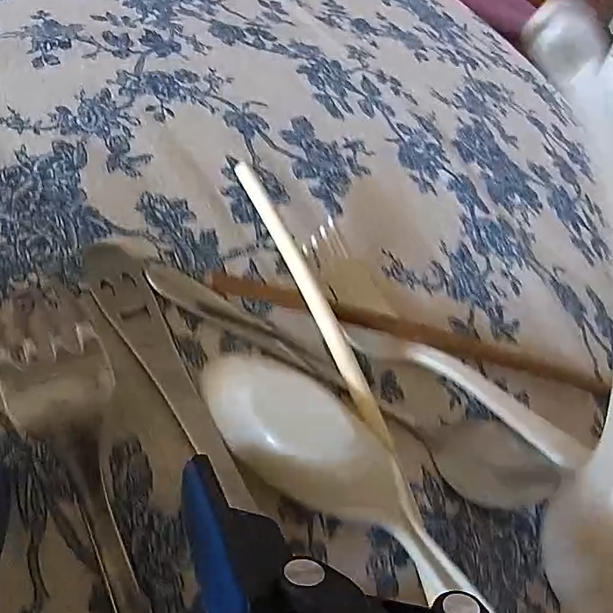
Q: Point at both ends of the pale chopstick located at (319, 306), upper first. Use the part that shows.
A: (237, 163) and (388, 455)
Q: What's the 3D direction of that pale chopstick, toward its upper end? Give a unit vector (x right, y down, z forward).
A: x=-0.41, y=-0.80, z=0.44
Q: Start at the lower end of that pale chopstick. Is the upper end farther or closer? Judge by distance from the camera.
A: Farther
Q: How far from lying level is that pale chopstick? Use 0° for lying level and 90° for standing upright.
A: 3 degrees
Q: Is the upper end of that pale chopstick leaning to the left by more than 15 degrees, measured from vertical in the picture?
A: Yes
